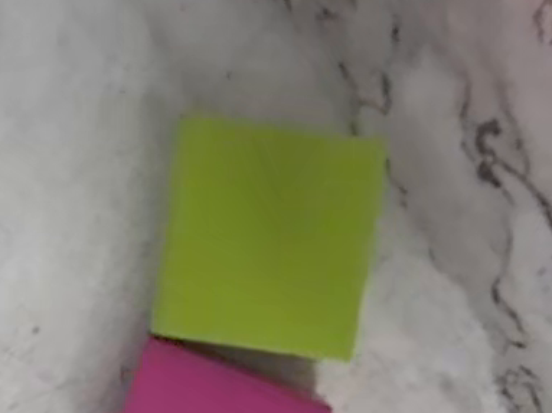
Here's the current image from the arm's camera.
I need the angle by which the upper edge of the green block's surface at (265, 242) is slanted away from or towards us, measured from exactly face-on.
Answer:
Towards by 2 degrees.
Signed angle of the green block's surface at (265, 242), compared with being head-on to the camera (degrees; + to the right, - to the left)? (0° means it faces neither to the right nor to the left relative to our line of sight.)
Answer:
8
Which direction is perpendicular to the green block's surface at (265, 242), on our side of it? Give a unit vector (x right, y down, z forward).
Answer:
x=0.15, y=0.00, z=-0.99
